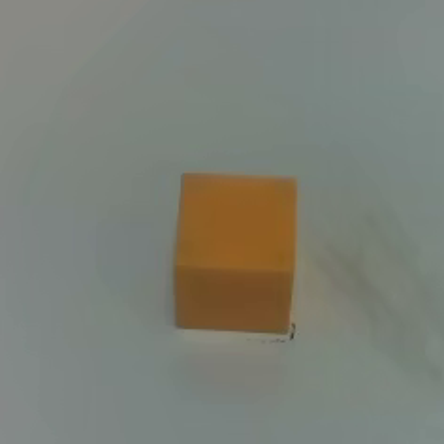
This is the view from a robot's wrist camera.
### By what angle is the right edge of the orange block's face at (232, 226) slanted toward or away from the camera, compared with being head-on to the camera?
0 degrees

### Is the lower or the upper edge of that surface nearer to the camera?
lower

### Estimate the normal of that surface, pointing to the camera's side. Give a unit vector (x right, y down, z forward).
[-0.01, -0.54, -0.84]

